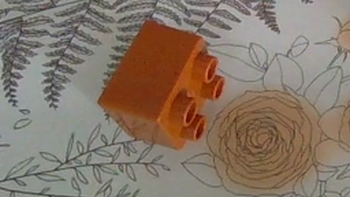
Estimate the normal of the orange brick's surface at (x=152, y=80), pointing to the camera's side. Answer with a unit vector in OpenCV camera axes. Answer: (-0.28, -0.40, -0.87)
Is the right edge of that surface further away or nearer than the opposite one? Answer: Nearer
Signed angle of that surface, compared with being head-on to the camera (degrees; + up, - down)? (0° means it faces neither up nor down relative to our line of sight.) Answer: 27
